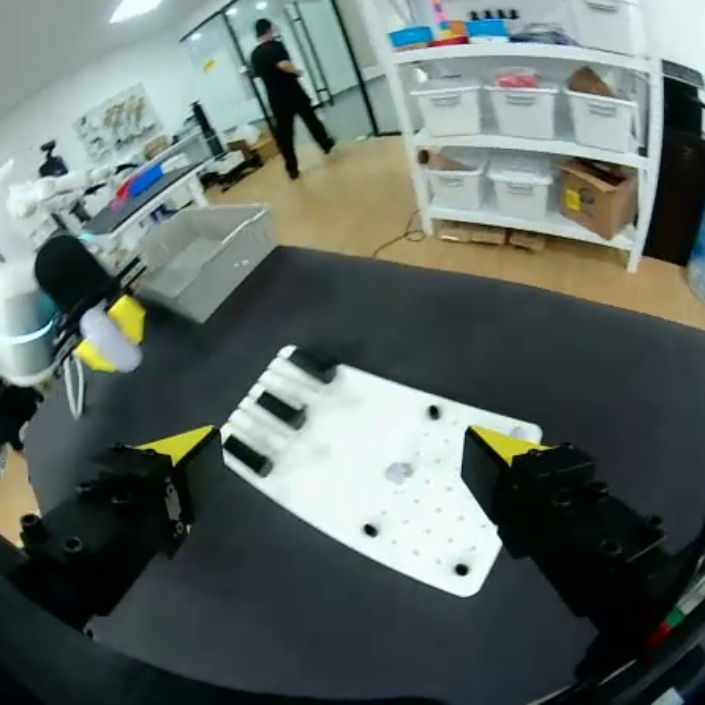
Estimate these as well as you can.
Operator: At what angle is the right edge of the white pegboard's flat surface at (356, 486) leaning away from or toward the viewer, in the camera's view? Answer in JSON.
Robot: {"direction": "toward", "degrees": 15}
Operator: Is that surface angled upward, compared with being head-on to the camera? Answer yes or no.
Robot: yes
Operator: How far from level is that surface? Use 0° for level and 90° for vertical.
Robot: 0 degrees
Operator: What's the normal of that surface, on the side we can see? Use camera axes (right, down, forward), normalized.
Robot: (-0.26, -0.60, -0.76)
